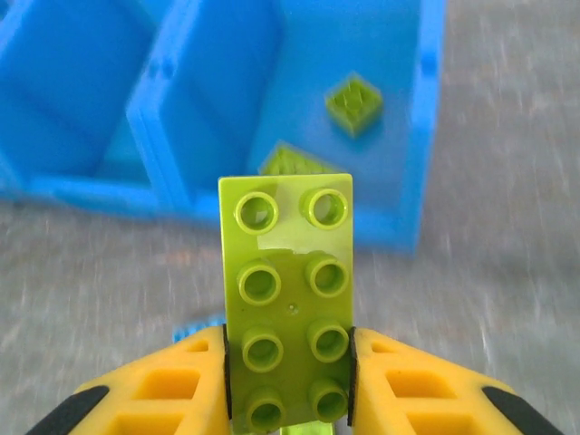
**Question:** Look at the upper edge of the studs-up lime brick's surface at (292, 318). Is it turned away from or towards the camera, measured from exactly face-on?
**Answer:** Towards.

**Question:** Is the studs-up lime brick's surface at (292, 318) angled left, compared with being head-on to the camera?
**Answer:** No.

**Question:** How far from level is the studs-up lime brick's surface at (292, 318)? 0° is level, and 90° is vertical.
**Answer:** 34 degrees.

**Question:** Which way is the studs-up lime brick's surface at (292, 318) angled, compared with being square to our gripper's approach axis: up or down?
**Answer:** Up.

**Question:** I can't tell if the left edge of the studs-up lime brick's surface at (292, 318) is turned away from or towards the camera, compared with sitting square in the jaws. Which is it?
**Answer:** Towards.

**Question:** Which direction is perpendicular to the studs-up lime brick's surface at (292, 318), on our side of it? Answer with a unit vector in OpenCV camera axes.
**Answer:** x=0.15, y=0.08, z=-0.99

